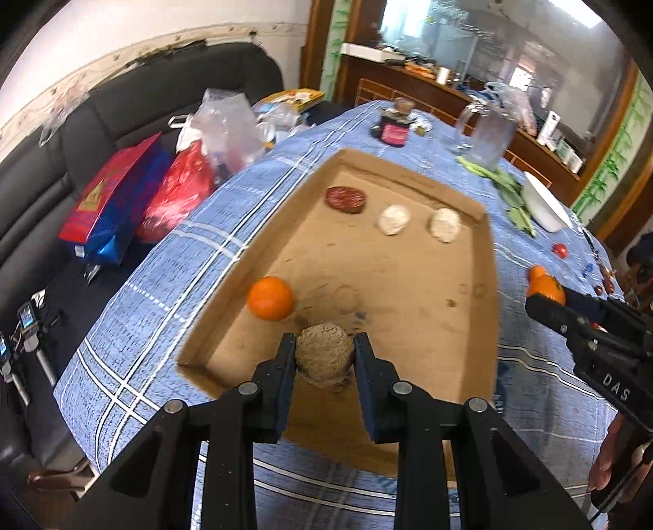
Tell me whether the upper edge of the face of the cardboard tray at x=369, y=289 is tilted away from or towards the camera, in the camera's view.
Away
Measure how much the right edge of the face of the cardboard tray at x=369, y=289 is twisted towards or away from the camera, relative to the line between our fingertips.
7 deg away
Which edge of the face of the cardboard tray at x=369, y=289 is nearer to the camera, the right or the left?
Left
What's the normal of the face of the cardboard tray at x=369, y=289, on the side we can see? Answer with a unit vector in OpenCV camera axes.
x=0.14, y=-0.58, z=-0.80
